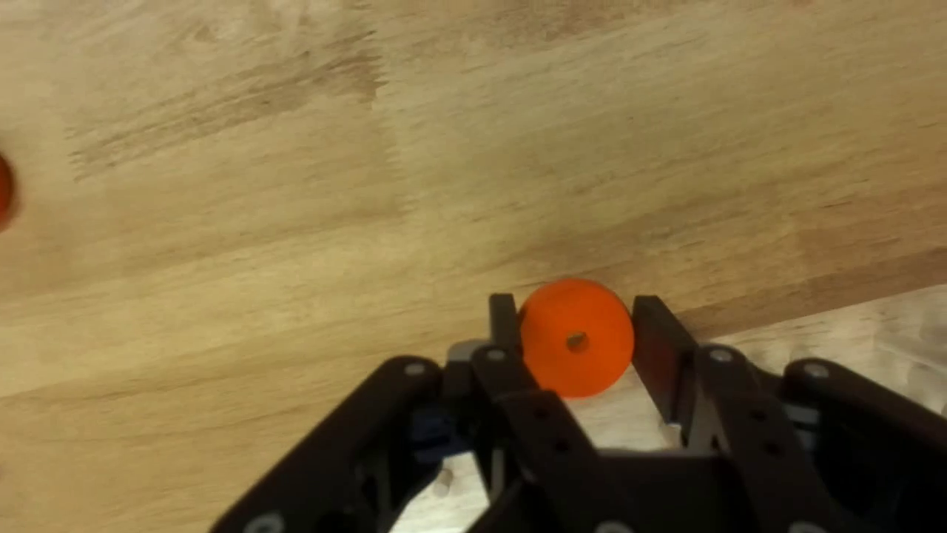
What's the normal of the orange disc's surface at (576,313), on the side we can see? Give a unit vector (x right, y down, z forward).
(-0.05, 0.01, -1.00)

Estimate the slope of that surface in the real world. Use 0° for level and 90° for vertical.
5 deg

